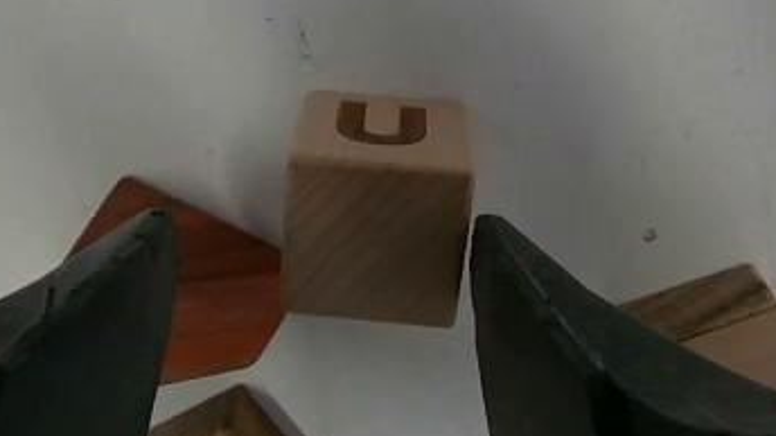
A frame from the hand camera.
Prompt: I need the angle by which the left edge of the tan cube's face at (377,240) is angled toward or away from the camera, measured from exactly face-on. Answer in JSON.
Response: {"direction": "toward", "degrees": 2}

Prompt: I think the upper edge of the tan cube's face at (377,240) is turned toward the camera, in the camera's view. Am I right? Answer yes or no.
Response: Yes

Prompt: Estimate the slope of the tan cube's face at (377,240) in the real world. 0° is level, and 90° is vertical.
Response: 8°

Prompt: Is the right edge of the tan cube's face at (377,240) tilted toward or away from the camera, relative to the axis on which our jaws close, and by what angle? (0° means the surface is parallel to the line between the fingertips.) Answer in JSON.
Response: {"direction": "away", "degrees": 1}

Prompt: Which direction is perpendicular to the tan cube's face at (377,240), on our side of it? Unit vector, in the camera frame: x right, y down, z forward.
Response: [0.05, 0.37, -0.93]

